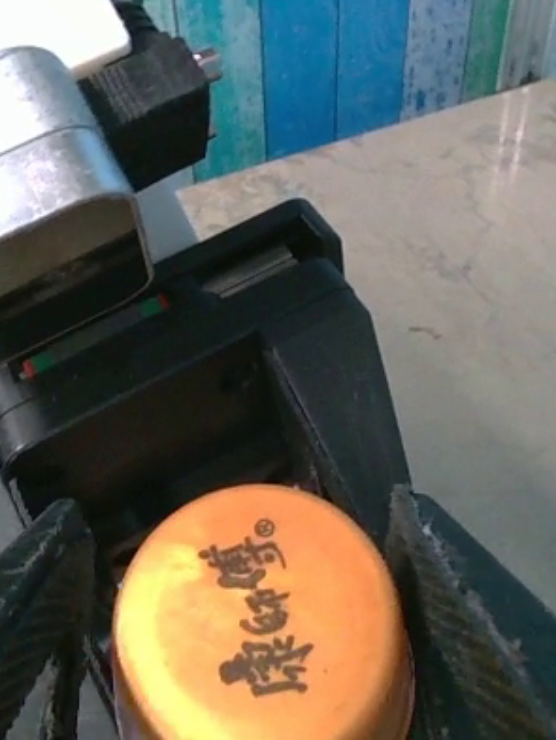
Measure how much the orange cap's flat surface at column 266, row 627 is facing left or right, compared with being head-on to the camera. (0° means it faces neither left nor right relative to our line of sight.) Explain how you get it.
Normal (right, down, forward): [-0.03, -0.52, -0.85]
Result: 2° left

